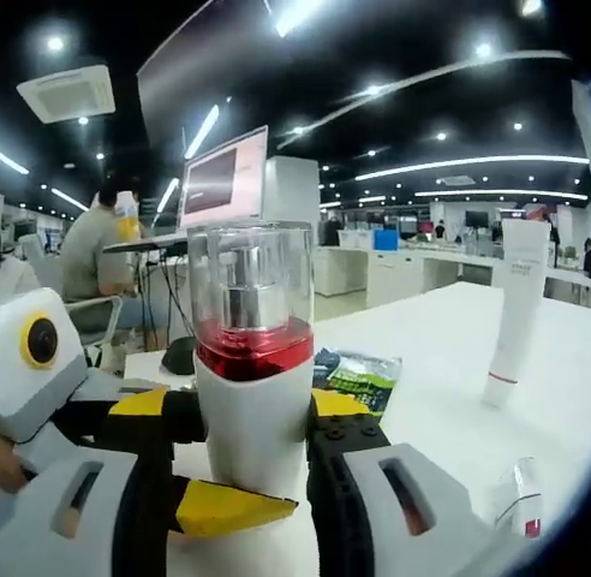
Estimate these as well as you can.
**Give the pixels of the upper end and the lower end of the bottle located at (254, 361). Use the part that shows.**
(245, 222) and (261, 498)

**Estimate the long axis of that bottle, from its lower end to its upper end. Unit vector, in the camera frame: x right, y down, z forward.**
[-0.06, -1.00, -0.07]

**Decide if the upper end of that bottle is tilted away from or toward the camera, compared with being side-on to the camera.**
Toward the camera

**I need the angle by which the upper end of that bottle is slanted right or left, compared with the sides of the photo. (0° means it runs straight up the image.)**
3 degrees left

